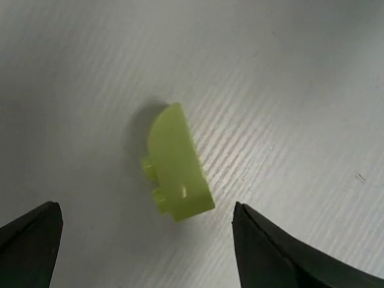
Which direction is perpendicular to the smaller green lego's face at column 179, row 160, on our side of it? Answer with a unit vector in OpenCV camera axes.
(0.05, 0.08, -1.00)
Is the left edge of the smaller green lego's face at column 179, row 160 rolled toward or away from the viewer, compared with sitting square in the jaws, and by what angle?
away by 2 degrees
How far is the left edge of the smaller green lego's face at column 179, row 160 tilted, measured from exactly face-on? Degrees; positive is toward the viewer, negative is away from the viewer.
1
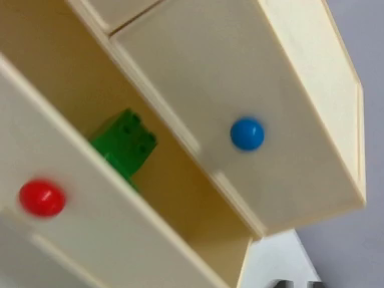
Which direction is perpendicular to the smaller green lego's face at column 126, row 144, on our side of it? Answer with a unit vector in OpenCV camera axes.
(0.74, -0.33, -0.58)
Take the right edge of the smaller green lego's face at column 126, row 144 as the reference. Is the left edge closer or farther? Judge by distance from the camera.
closer
